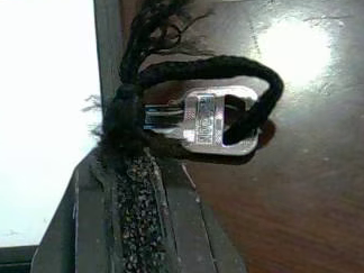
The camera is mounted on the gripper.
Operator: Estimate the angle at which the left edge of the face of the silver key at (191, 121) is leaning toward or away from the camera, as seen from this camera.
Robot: toward the camera by 7 degrees
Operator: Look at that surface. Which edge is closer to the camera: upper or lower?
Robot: the lower edge
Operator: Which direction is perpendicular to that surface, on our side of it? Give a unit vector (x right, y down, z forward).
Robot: (0.10, -0.26, -0.96)
